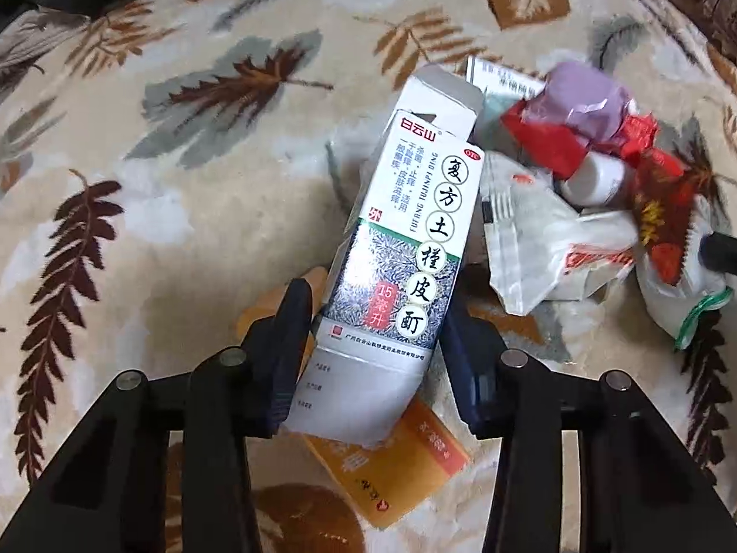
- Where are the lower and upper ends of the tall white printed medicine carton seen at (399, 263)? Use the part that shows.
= (341, 449) and (449, 73)
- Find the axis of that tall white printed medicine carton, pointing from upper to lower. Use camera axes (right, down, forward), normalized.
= x=-0.29, y=0.95, z=-0.11
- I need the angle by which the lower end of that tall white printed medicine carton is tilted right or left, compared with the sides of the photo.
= 16° left
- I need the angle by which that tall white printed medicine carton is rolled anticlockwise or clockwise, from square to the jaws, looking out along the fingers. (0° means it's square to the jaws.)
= 20° clockwise
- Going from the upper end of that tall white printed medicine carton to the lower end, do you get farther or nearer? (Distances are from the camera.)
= Nearer
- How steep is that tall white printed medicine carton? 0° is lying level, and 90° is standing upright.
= 14°
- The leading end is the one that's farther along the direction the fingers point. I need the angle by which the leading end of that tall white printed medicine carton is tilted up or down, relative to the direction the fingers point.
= 55° up
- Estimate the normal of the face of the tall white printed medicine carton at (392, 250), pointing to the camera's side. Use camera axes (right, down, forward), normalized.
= x=0.21, y=-0.04, z=-0.98
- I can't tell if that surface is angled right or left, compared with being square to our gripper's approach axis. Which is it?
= Right
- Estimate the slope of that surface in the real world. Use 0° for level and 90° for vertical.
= 21°
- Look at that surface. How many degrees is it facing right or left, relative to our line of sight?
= 16° right
